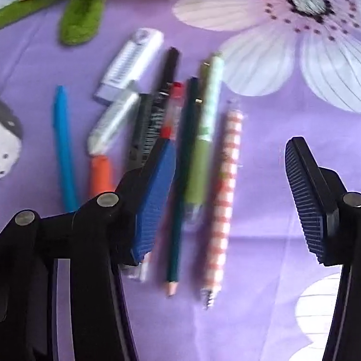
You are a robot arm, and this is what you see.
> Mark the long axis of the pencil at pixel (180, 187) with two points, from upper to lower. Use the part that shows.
(194, 77) and (170, 296)
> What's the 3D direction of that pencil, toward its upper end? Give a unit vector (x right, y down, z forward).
(0.12, -0.95, 0.28)
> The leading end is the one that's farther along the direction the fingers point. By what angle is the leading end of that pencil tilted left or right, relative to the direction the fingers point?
3 deg right
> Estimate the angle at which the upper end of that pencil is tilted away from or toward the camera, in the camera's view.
17 deg away
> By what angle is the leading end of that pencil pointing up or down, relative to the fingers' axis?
36 deg up
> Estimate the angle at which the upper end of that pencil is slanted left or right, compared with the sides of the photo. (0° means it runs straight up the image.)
6 deg right
